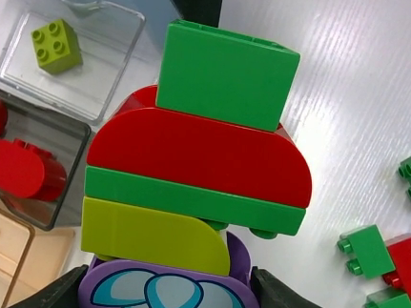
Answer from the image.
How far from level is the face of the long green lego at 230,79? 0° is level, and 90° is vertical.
25°
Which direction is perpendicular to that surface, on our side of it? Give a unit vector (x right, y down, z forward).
(-0.02, 0.21, -0.98)
